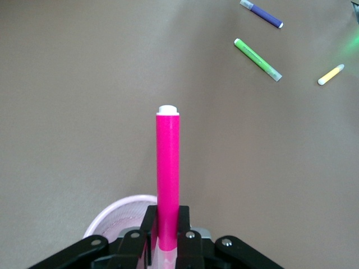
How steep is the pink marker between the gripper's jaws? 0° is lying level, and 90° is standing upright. 41 deg
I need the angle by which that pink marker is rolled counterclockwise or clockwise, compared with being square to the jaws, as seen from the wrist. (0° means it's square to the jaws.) 3 deg clockwise
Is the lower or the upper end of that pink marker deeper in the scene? lower
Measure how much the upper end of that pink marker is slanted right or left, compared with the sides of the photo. 1 deg right
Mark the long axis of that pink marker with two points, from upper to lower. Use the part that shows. 169,105 and 167,250
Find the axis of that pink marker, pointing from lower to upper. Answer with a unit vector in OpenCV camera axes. [0.02, -0.98, -0.21]
